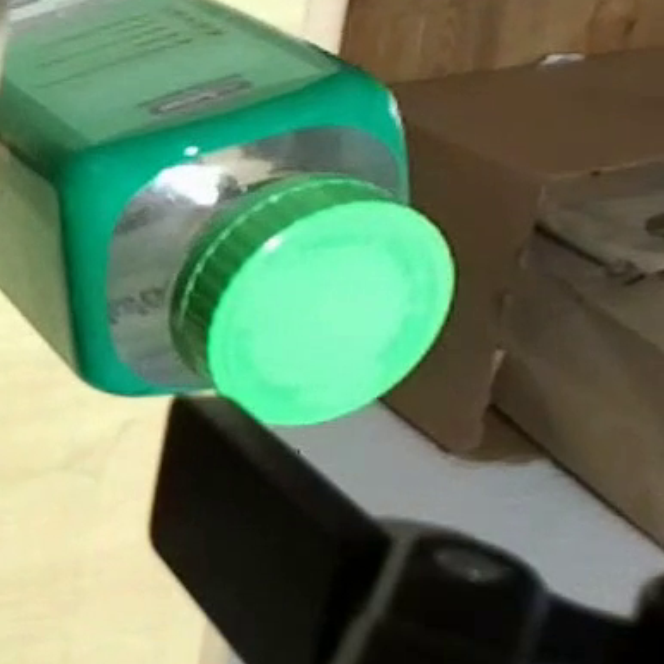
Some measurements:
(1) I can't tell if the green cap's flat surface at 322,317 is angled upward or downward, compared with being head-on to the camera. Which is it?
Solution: Downward
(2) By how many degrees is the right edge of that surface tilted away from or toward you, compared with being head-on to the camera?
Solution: 36 degrees away from me
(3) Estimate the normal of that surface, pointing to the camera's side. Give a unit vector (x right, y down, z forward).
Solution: x=0.54, y=0.42, z=-0.73
